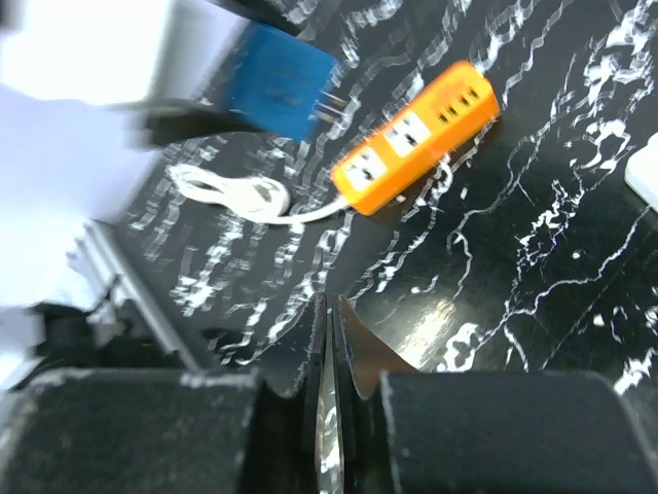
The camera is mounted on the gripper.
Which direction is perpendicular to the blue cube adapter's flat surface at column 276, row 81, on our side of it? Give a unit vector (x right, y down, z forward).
(0.08, 0.35, -0.93)

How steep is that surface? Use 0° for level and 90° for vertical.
52 degrees.

